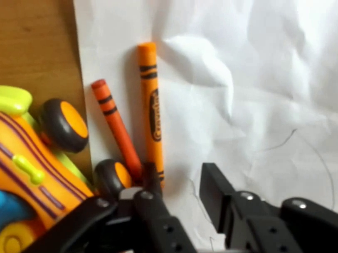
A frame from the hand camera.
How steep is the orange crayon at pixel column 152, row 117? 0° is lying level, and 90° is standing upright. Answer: 0°
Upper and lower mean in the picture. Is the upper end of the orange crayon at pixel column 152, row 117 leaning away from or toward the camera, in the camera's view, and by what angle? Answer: 22° toward
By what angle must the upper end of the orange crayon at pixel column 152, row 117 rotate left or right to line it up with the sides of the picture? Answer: turn it 6° right
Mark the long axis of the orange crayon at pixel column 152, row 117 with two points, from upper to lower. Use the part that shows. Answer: column 144, row 42 and column 159, row 187
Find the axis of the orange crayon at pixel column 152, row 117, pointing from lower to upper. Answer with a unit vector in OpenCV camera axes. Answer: x=-0.08, y=-0.92, z=-0.39
